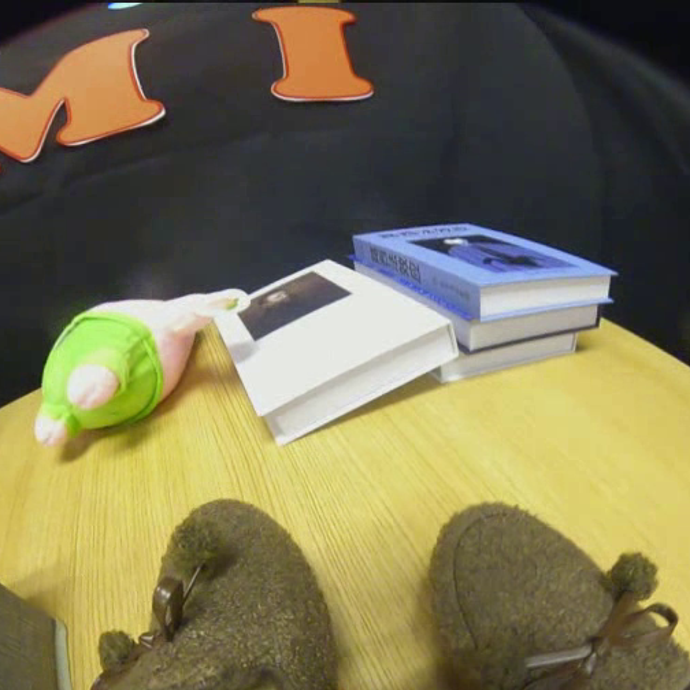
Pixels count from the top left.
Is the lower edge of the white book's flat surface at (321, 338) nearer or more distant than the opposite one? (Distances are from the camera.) Nearer.
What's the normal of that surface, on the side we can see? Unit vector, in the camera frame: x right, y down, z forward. x=-0.35, y=-0.79, z=-0.50
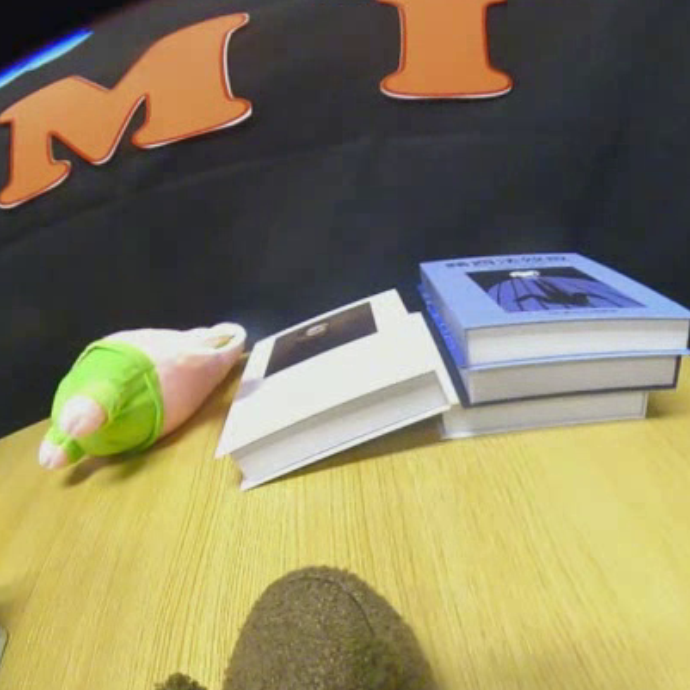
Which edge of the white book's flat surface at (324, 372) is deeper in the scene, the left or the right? Left.
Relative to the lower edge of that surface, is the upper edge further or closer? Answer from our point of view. Further.
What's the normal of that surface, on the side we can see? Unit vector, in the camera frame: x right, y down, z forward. x=-0.42, y=-0.85, z=-0.32
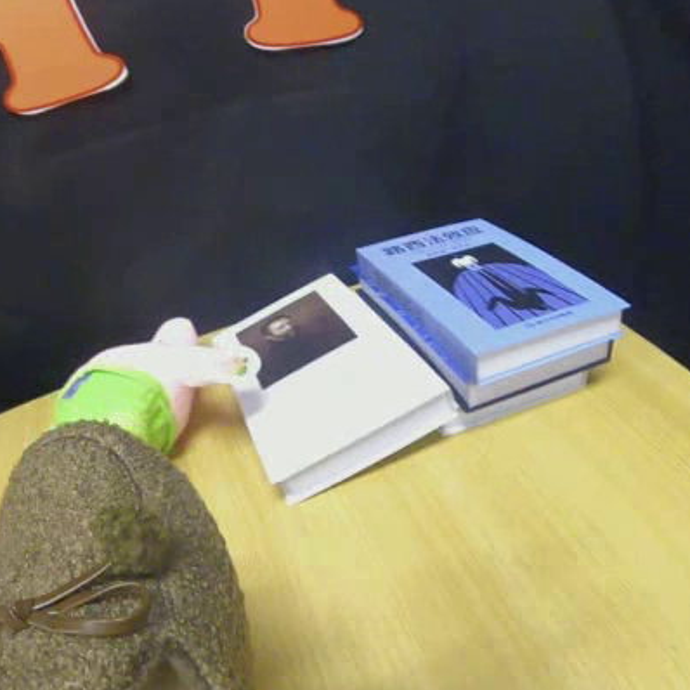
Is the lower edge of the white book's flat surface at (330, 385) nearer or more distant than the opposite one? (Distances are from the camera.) Nearer.
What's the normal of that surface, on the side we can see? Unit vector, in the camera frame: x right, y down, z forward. x=-0.37, y=-0.72, z=-0.59
